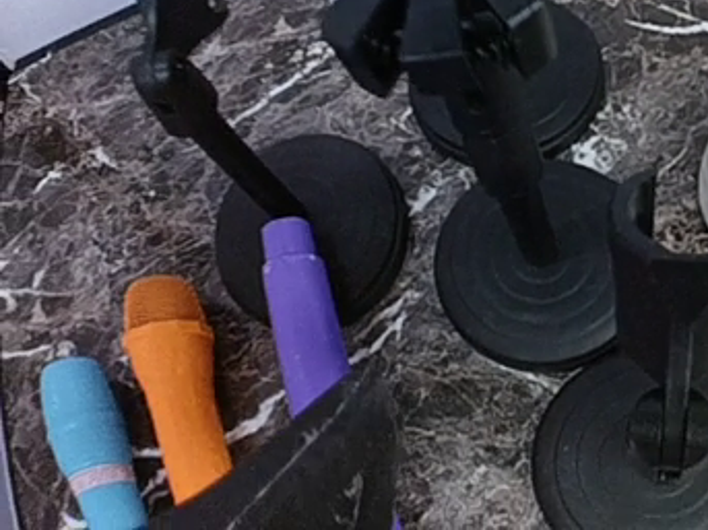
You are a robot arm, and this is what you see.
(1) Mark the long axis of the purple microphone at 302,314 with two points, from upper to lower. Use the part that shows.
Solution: 283,218 and 326,410
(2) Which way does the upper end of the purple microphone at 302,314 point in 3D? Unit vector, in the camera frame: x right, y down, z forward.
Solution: (-0.21, -0.92, 0.32)
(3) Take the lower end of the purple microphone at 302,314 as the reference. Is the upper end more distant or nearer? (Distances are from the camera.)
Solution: more distant
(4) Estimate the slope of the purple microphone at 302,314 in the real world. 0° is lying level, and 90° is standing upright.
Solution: 5 degrees
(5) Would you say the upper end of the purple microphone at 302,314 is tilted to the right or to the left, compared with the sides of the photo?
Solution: left
